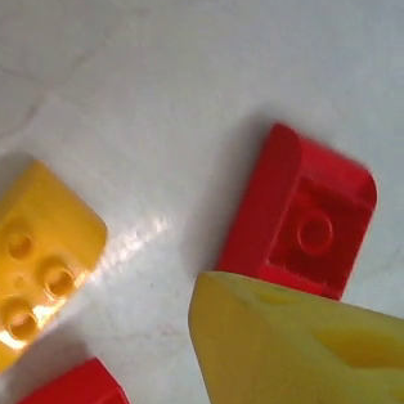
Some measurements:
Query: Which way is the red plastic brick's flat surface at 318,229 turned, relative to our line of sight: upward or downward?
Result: Down
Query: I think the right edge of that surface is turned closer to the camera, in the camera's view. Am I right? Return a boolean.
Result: False
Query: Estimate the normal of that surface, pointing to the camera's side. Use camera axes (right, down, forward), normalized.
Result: [0.48, 0.14, -0.87]
